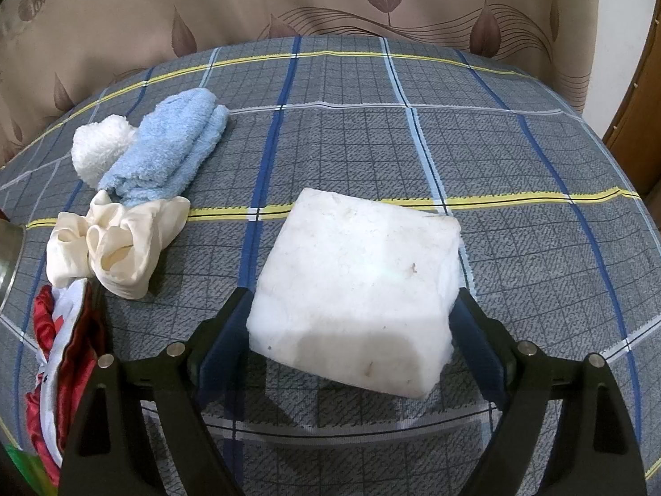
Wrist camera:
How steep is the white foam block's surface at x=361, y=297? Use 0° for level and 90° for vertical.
5°.
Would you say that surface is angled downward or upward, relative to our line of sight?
Up.
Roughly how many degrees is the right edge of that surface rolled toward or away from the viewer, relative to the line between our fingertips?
2° toward.
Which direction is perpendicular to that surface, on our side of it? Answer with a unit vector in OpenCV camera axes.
[-0.09, -0.44, -0.90]
